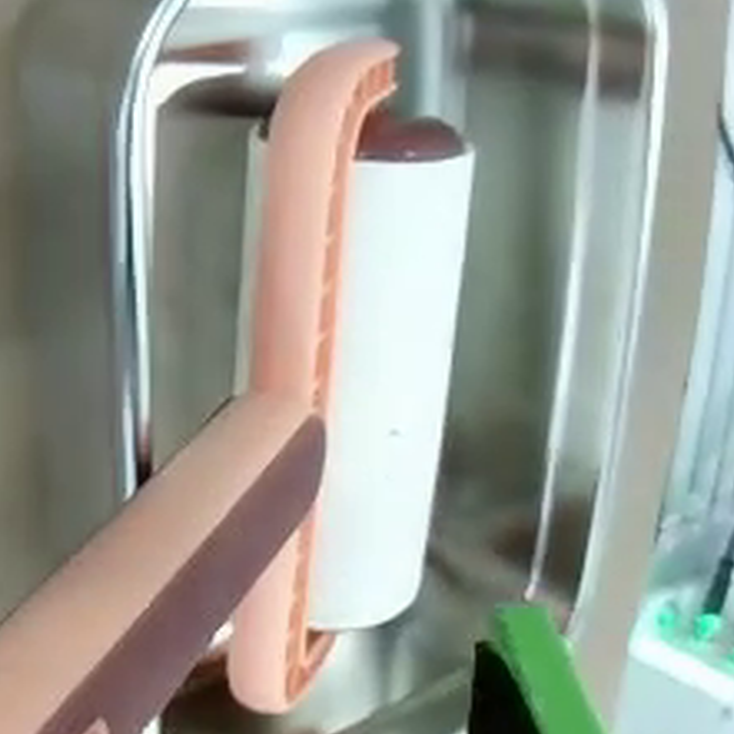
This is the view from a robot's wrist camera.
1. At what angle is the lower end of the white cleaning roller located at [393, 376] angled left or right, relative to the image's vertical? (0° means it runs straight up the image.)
left by 6 degrees
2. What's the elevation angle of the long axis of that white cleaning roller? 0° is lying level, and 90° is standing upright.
1 degree
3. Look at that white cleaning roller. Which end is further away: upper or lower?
lower
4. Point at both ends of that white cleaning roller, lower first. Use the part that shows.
[363, 635] and [415, 116]
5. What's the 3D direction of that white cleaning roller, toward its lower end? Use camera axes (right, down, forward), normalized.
(-0.08, 0.91, 0.40)
